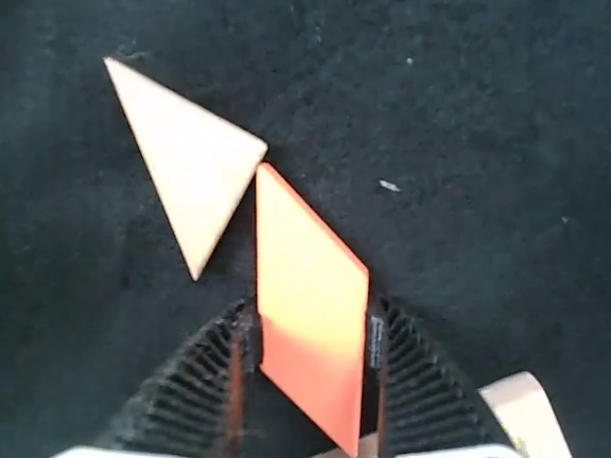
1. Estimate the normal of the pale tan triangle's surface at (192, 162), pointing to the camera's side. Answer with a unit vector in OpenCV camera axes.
[-0.11, 0.23, -0.97]
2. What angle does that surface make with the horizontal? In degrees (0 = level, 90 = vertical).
3°
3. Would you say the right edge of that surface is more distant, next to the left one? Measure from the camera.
No
